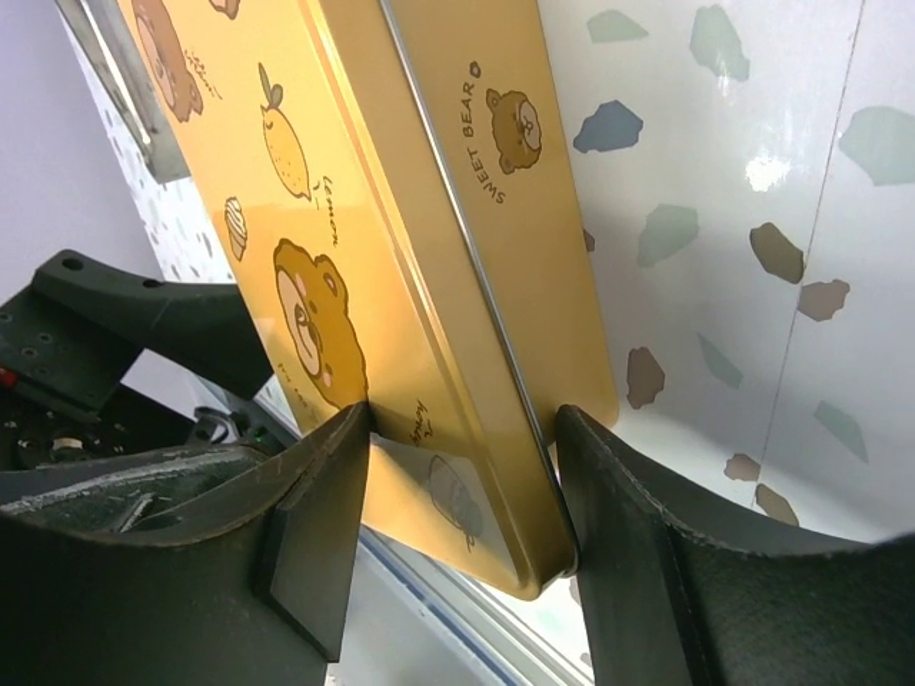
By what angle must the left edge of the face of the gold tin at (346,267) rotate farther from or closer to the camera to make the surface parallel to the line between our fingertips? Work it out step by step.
Normal (right, down, forward): [-0.74, 0.39, -0.54]
Line between the fingertips: [1.00, 0.00, -0.02]
Result: turn it 47 deg closer to the camera
